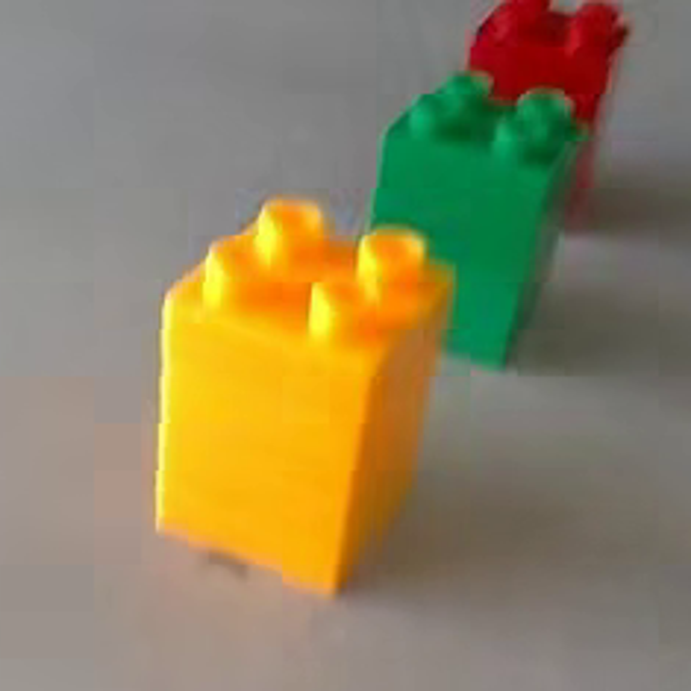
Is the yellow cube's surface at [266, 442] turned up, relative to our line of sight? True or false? False
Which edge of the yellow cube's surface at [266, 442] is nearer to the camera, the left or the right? The right edge
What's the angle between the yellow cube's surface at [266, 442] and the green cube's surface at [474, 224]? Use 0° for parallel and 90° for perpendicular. 4 deg
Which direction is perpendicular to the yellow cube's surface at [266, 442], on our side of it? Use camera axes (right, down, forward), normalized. [-0.33, 0.31, -0.89]
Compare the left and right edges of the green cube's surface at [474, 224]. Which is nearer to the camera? The right edge
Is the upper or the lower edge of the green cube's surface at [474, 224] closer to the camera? The upper edge
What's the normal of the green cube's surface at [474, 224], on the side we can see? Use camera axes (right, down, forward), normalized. [-0.26, 0.30, -0.92]
